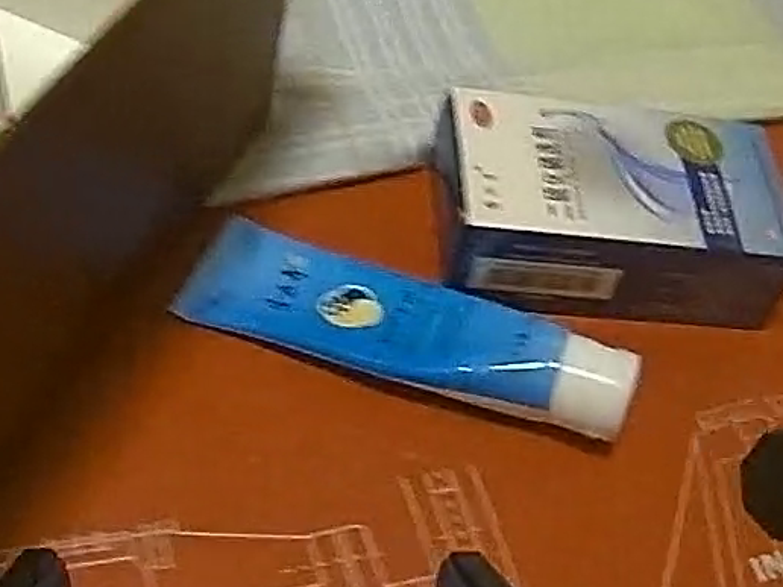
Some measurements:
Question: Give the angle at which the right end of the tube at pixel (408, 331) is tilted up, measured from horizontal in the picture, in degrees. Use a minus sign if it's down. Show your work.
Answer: Ends: right (628, 406); left (188, 257)
Result: -19

